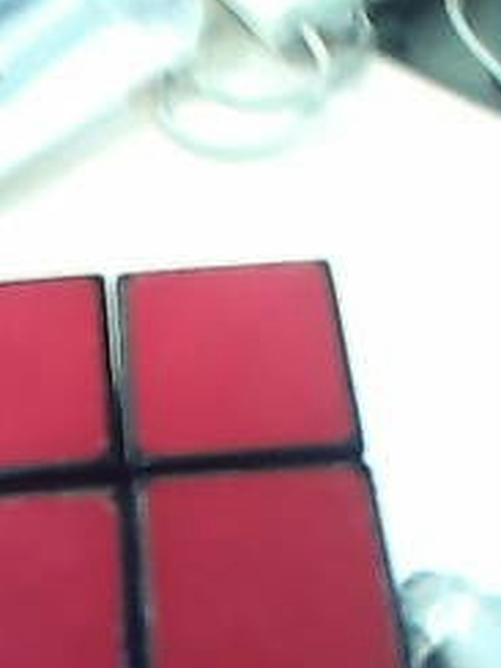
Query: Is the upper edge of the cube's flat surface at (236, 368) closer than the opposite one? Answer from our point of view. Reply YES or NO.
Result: NO
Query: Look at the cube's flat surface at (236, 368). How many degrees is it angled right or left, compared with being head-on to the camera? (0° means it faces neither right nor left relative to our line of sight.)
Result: 8° right
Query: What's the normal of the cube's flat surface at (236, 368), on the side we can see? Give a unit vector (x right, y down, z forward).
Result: x=0.13, y=-0.55, z=-0.83
